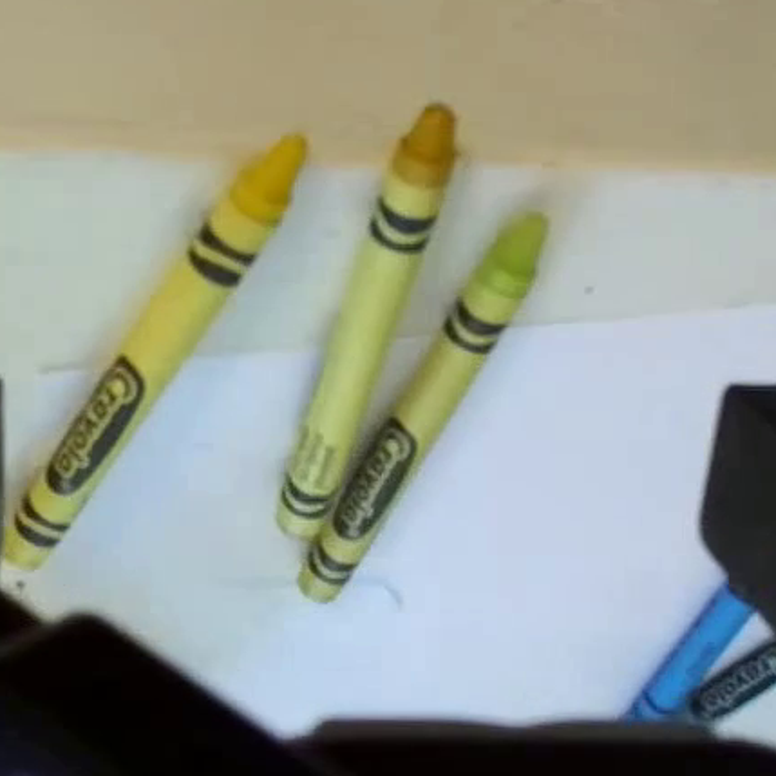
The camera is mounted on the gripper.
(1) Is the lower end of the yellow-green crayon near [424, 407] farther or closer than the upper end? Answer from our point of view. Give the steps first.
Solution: Ends: lower [308, 597]; upper [542, 215]
Axis, upper to lower (right, down, forward): (-0.40, 0.69, 0.60)
Result: farther
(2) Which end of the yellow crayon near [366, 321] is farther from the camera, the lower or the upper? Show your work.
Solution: Ends: upper [440, 104]; lower [293, 536]
Axis, lower to upper (right, down, forward): (0.25, -0.67, -0.70)
Result: lower
